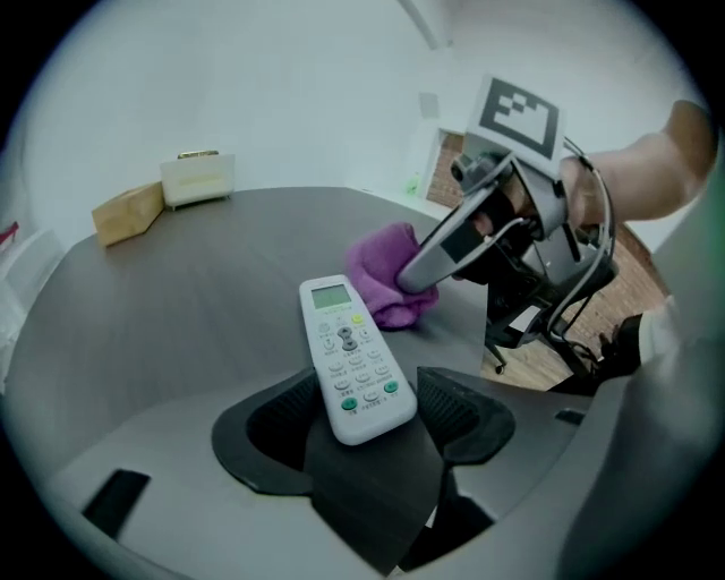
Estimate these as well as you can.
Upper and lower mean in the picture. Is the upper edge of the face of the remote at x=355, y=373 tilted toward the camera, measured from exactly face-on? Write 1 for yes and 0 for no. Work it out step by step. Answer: Normal (right, down, forward): [0.03, -0.74, -0.67]
Result: 0
